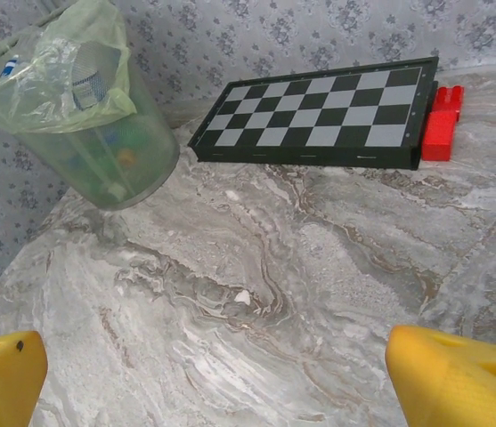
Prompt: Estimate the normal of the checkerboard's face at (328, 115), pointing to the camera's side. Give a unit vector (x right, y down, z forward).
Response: [-0.35, -0.60, -0.72]

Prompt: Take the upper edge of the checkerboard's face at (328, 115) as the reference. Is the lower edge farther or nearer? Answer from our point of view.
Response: nearer

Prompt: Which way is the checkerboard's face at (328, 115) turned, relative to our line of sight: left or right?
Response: left

